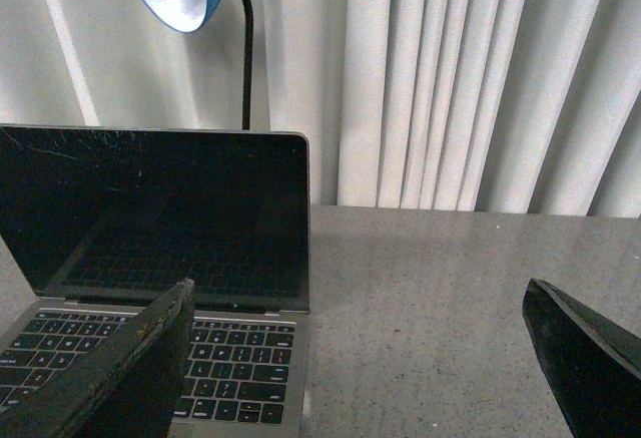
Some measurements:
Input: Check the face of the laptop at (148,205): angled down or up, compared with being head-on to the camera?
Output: down
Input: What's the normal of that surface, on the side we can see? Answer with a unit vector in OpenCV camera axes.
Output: (-0.05, 0.64, -0.77)
